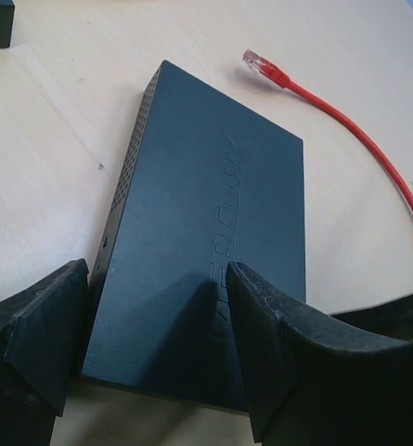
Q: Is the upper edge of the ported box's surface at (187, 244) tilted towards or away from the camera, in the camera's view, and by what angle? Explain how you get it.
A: Normal (right, down, forward): [0.55, -0.36, -0.76]
Result: away by 21 degrees
